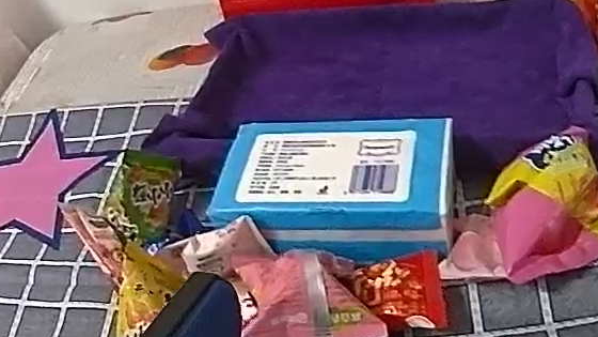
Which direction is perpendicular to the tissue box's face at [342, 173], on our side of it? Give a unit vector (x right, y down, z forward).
(-0.24, -0.70, -0.68)
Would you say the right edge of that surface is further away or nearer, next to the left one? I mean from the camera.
Nearer
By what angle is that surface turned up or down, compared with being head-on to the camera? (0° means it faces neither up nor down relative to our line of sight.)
Up by 45 degrees
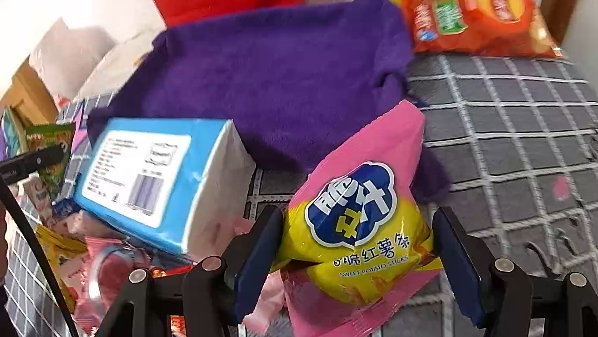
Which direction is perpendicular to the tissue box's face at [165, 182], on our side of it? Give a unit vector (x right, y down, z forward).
(-0.23, -0.47, -0.85)
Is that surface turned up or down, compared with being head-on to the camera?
Up
